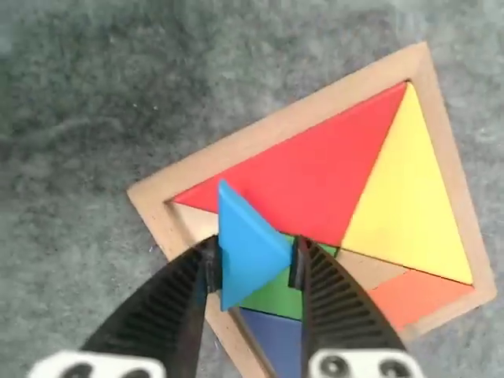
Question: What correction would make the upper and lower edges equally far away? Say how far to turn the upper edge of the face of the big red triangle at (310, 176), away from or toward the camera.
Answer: Turn it away from the camera by 12°.

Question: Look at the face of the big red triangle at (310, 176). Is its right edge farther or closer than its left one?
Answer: Farther.

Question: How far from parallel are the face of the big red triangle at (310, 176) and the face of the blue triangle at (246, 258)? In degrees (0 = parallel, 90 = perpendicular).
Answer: 16°.

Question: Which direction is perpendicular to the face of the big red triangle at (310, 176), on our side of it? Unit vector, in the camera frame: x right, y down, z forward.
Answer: [0.20, 0.23, -0.95]

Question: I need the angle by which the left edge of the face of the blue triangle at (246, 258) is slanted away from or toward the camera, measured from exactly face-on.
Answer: Away from the camera by 5°.

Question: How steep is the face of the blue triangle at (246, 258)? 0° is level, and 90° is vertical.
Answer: 14°.

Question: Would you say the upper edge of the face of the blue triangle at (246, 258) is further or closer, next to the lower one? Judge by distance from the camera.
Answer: Closer.

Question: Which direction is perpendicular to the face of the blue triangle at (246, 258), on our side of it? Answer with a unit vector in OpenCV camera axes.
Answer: [-0.06, 0.34, -0.94]

